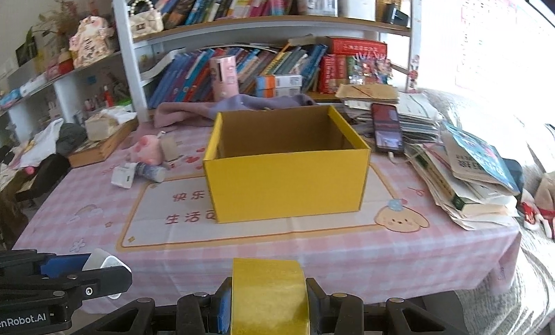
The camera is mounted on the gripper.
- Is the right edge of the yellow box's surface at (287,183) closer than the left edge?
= no
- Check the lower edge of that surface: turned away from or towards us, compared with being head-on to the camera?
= away from us
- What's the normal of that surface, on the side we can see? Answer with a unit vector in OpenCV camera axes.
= x=0.10, y=0.52, z=-0.85
